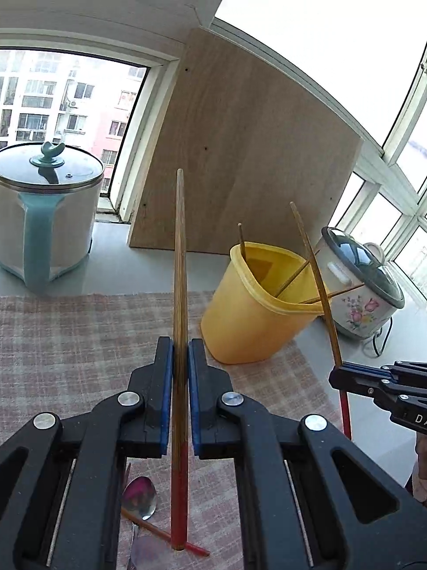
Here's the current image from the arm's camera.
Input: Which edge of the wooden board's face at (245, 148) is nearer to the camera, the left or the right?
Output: the left edge
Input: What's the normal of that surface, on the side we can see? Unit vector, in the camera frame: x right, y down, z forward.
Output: (0.46, 0.60, -0.65)
